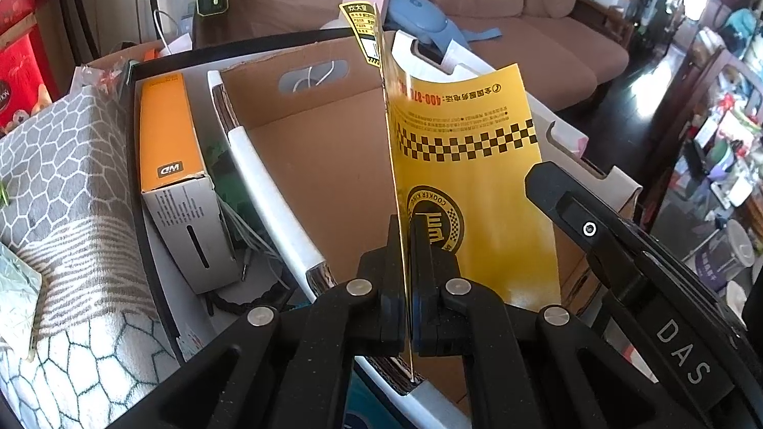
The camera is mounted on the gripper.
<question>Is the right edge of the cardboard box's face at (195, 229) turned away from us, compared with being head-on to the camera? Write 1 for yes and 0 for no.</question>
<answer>1</answer>
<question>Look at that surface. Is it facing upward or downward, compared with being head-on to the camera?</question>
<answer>Down</answer>
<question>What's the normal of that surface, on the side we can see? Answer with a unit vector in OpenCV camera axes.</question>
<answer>x=0.56, y=0.66, z=-0.50</answer>
